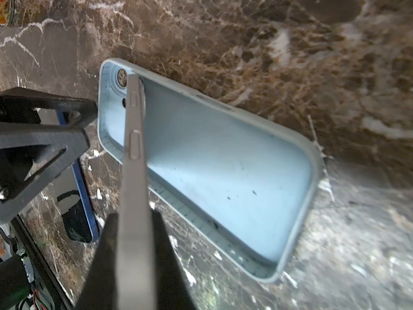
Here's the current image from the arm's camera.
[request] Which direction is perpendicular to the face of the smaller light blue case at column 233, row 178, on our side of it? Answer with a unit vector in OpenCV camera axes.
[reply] [-0.53, 0.31, -0.79]
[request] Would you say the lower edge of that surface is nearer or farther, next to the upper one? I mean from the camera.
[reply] farther
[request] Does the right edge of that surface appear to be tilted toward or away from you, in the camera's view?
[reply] toward me
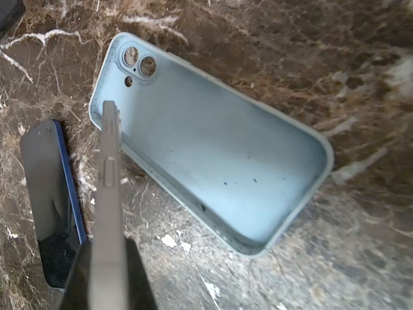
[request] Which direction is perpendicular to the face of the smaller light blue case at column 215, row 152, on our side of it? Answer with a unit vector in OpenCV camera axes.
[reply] [-0.34, 0.11, -0.93]
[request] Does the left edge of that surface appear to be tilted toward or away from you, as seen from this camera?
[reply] away from me
